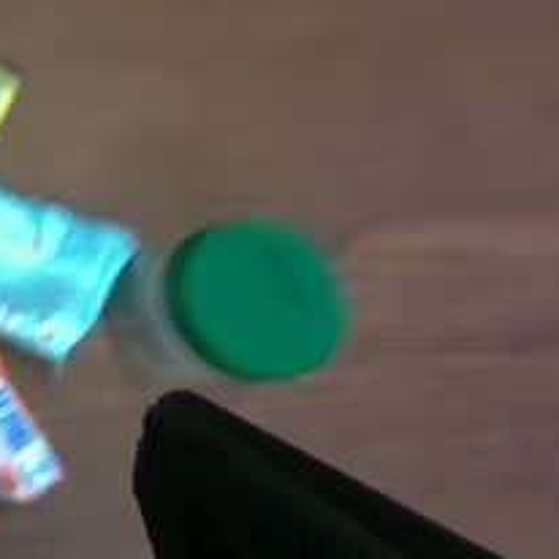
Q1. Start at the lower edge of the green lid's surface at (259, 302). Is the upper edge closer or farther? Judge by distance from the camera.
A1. Farther.

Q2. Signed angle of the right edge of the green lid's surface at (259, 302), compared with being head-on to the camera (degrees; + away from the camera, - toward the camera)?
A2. 29

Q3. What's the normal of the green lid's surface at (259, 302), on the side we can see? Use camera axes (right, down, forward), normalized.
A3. (0.49, -0.16, -0.86)

